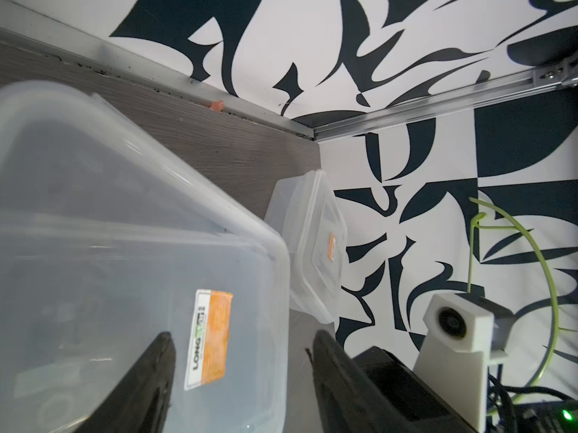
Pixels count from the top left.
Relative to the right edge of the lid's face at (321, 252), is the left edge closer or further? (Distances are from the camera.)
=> Closer.
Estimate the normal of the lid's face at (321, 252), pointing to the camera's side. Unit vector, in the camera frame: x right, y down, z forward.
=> x=0.88, y=-0.06, z=-0.46
